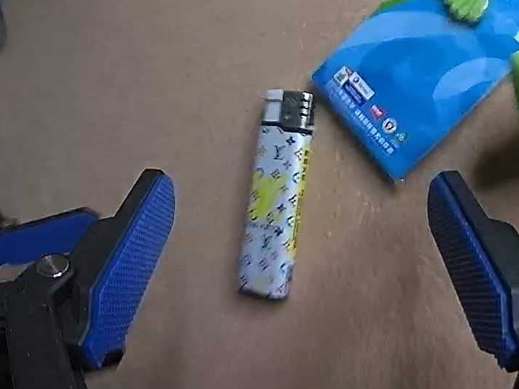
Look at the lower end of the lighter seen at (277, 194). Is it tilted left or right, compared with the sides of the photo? Left
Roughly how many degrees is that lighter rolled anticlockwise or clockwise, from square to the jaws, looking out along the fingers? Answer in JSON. {"direction": "clockwise", "degrees": 9}
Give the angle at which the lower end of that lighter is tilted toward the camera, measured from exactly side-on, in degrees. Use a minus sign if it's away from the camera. 1
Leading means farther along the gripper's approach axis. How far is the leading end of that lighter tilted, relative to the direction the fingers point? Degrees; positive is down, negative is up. -56
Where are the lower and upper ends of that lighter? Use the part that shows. (261, 297) and (292, 90)
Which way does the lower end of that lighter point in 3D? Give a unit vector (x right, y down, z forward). (-0.15, 0.99, -0.02)
